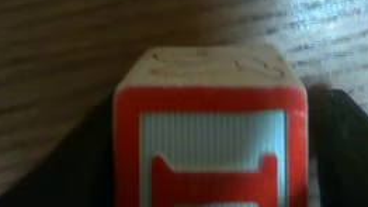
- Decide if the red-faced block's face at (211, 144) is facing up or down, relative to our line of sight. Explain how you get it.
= Normal (right, down, forward): (-0.06, 0.29, -0.96)
Result: Down.
